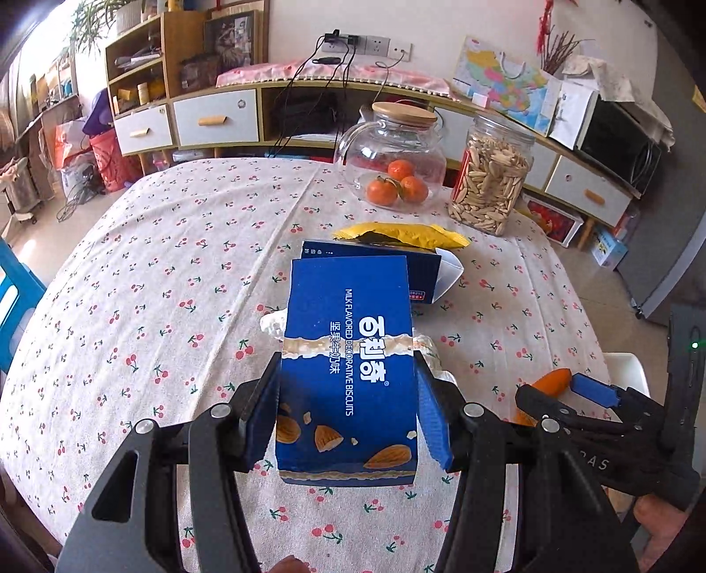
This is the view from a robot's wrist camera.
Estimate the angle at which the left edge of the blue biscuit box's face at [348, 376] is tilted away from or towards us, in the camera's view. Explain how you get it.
Normal (right, down, forward): (-0.06, -0.52, -0.85)
Result: away by 5°
